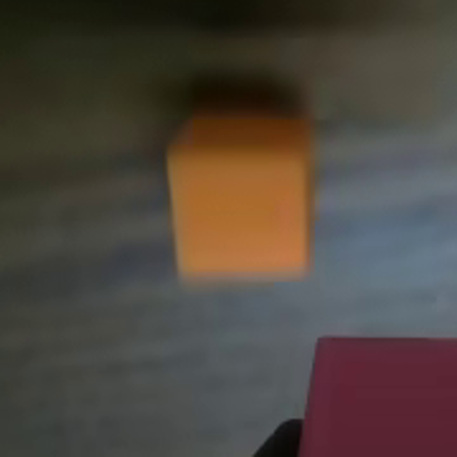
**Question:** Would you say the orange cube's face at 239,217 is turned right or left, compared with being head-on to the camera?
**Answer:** left

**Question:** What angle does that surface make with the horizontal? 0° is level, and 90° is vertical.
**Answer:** 2°

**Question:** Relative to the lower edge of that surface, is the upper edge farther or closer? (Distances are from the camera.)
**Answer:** closer

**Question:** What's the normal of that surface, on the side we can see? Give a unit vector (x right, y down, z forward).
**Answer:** (-0.14, 0.43, -0.89)

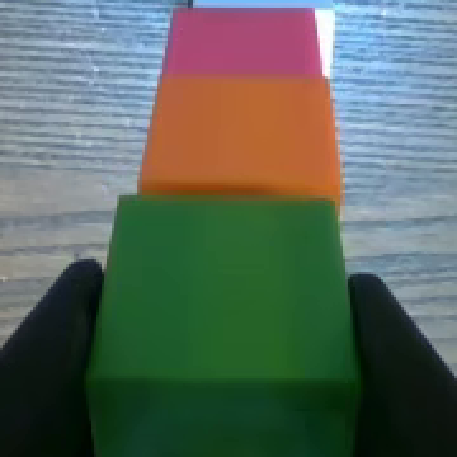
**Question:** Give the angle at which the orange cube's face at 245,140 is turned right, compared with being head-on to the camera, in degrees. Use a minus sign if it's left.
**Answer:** 0

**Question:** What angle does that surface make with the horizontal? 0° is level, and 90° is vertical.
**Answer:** 88°

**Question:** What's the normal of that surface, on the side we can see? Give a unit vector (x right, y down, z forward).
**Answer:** (-0.01, -0.73, -0.69)

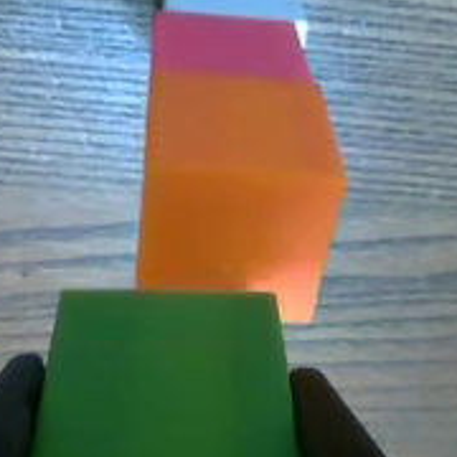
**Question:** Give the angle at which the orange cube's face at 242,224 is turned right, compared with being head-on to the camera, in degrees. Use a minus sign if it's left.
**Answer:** 6

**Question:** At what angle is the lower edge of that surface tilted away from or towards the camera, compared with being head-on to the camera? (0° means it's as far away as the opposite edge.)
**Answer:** away by 35°

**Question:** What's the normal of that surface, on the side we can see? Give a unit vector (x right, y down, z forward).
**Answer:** (0.08, 0.58, -0.81)

